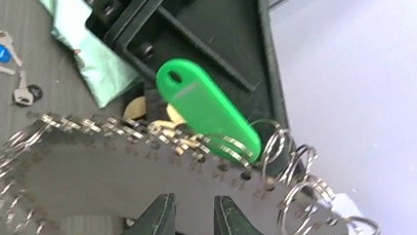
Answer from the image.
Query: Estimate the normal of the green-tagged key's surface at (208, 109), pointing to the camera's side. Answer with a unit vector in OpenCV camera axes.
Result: (-0.40, 0.24, -0.88)
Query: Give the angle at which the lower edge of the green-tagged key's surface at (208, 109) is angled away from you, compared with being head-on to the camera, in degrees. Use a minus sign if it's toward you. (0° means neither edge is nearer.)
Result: 14
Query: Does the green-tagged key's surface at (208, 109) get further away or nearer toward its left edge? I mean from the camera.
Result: Further away
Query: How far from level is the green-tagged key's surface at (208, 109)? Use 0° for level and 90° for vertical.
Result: 88 degrees
